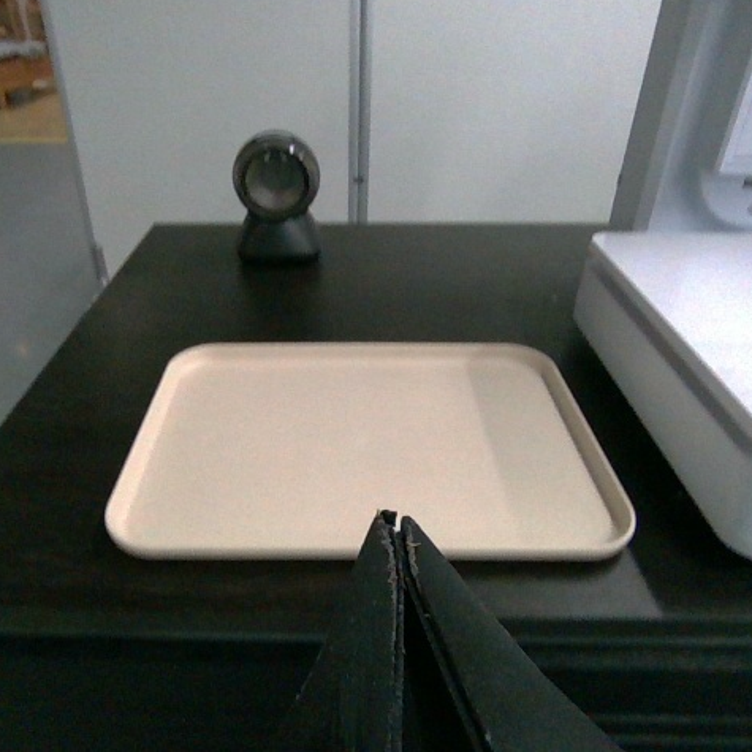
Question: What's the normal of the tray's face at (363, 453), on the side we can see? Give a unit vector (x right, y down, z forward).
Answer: x=0.01, y=-0.84, z=-0.54

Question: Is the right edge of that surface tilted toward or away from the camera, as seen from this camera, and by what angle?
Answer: 0°

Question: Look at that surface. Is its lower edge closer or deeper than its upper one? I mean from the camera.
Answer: closer

